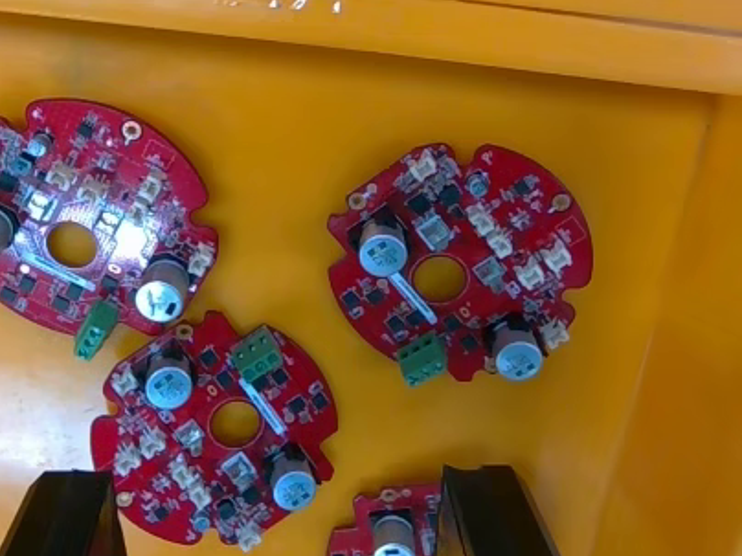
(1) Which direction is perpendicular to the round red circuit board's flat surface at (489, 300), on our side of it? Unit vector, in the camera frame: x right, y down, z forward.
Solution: [0.01, 0.50, -0.86]
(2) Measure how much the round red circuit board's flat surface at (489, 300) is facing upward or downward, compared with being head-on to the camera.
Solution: down by 32°
